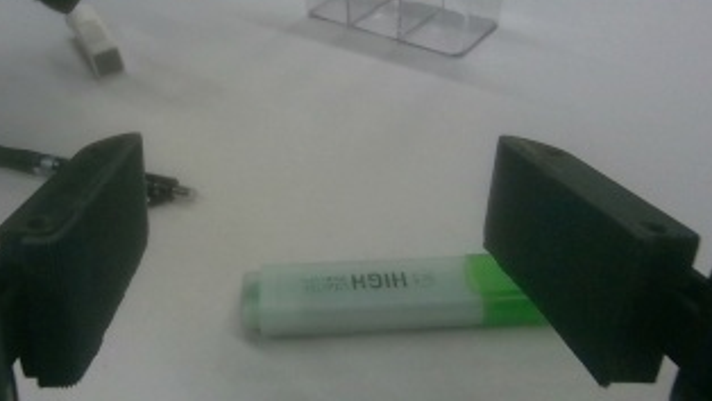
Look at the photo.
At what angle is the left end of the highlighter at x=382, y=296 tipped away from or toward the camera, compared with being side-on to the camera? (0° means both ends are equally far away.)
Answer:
6 degrees toward
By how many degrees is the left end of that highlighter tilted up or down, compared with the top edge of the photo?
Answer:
4 degrees down
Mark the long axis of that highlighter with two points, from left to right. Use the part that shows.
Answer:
x=241, y=305 and x=538, y=285
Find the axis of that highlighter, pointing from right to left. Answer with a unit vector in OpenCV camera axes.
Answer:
x=-0.99, y=0.09, z=-0.08
